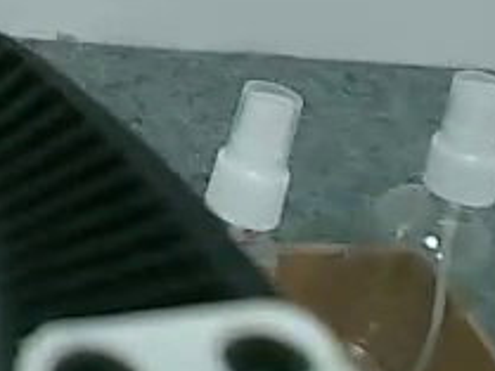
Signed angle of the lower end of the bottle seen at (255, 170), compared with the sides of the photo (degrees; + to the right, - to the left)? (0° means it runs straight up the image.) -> -13
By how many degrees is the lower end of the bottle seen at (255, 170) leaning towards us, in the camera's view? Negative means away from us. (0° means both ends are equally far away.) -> -6
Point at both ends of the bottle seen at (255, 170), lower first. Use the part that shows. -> (234, 259) and (276, 83)
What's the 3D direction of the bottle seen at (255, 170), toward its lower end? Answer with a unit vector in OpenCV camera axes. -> (-0.27, 0.96, 0.12)
